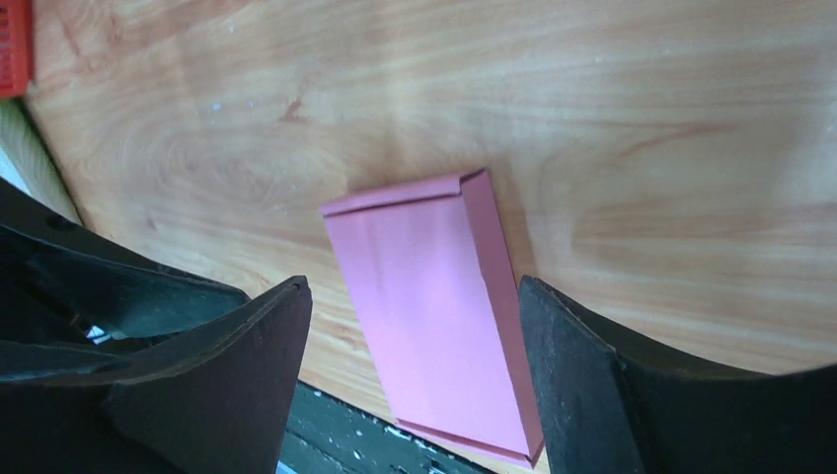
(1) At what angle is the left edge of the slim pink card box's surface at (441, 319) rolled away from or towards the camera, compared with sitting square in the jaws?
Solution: Away from the camera by 34°.
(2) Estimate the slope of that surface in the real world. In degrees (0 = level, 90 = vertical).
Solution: 1°.
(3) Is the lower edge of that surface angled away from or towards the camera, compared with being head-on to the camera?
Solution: Away from the camera.
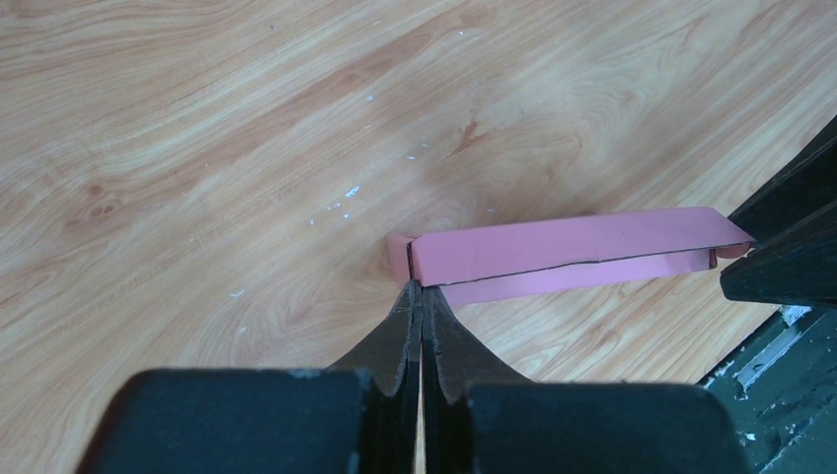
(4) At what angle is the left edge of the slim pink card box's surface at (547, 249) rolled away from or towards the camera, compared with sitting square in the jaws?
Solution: Towards the camera by 3°.
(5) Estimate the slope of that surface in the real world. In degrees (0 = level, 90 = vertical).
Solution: 36°.
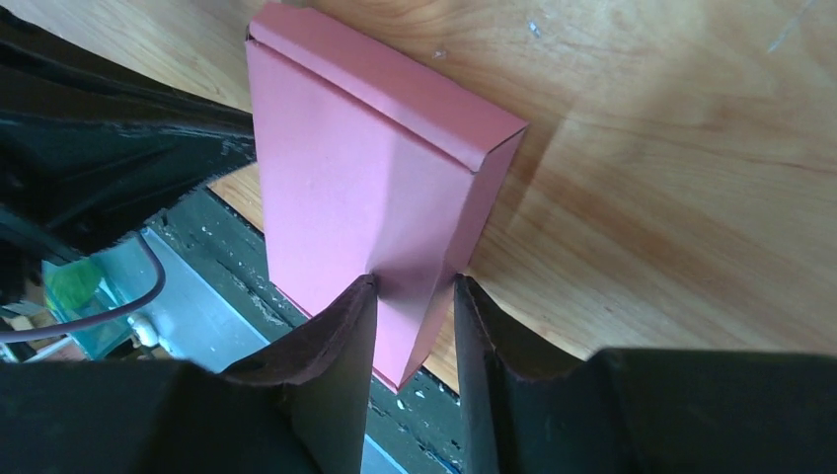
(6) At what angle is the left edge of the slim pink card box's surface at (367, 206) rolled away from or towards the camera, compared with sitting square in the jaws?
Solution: Away from the camera by 35°.
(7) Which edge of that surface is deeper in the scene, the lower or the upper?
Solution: The lower edge.
